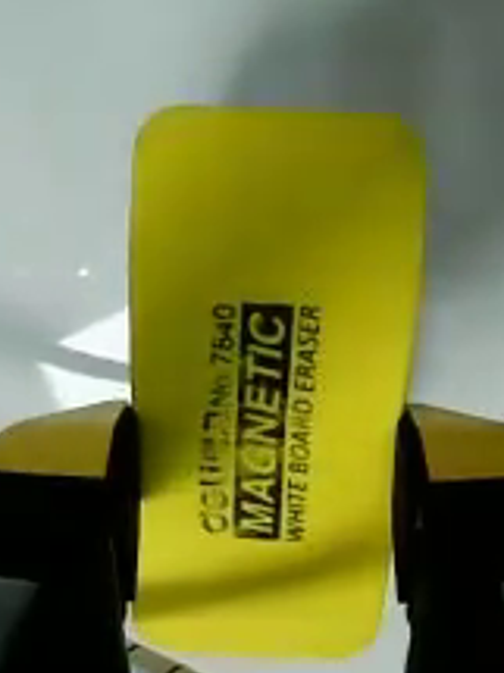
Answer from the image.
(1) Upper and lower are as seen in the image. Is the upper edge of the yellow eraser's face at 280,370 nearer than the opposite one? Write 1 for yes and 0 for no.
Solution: 1
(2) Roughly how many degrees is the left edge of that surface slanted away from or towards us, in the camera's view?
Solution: 1 degree away from us.
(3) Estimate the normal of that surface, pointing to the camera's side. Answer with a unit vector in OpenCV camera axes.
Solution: x=-0.05, y=0.26, z=-0.96
